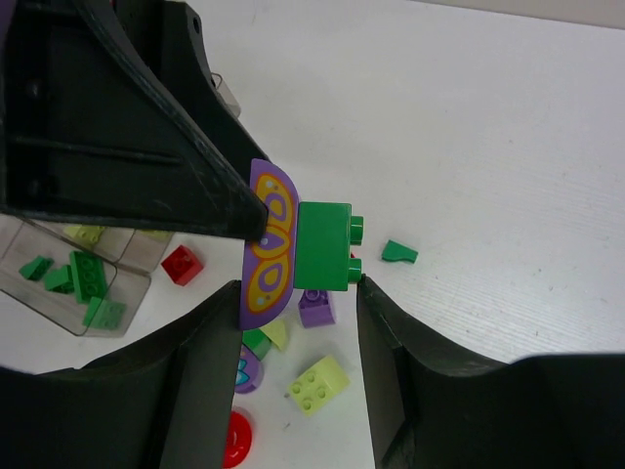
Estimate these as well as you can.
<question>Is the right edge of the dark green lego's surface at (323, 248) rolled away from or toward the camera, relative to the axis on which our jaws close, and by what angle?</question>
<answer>Toward the camera by 3°</answer>
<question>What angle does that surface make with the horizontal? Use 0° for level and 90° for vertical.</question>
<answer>11°</answer>
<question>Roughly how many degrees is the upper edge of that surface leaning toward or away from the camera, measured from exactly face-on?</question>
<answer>Away from the camera by 7°</answer>
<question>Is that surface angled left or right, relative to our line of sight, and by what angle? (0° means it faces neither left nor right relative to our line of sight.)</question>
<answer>Left by 2°</answer>
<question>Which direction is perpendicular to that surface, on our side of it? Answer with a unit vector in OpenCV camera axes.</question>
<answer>x=-0.07, y=-0.15, z=-0.99</answer>
